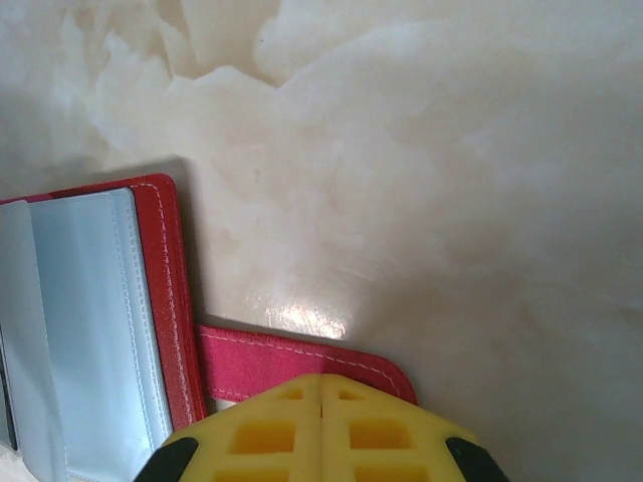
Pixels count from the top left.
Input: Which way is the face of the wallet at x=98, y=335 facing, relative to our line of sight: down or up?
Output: down
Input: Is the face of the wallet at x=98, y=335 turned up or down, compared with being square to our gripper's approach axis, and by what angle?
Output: 19 degrees up
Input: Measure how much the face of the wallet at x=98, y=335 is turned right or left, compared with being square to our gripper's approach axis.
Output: 25 degrees left
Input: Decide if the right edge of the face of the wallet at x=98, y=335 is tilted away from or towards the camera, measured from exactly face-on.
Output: towards the camera
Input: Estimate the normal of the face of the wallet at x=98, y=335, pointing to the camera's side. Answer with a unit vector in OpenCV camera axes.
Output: [-0.39, 0.10, -0.91]
